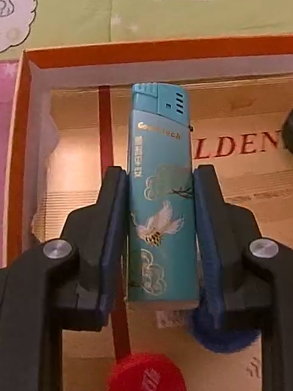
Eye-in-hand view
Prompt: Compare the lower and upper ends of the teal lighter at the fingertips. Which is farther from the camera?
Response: upper

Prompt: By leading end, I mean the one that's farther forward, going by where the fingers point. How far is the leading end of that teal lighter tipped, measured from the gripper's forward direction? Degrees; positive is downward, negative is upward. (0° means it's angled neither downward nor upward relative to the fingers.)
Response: -35

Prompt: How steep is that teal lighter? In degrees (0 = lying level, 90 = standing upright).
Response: 1°

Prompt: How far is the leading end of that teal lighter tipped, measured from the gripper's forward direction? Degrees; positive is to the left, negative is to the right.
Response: 1

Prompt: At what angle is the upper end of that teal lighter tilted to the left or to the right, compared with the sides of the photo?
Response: left by 1°

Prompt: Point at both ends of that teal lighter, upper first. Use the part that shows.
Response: 159,82 and 164,310

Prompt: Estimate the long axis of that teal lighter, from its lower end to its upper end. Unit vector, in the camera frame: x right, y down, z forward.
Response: [0.00, -0.93, 0.37]

